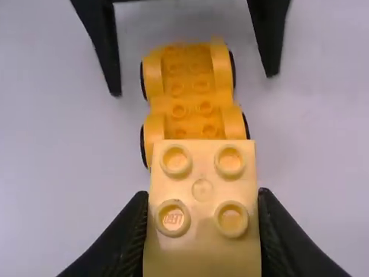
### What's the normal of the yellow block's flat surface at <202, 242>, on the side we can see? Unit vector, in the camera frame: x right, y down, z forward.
(-0.09, -0.29, -0.95)

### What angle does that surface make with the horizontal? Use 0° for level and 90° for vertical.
7 degrees.

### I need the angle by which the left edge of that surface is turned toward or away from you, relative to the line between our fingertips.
Away from me by 2 degrees.

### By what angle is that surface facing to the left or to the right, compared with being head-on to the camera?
To the left by 2 degrees.

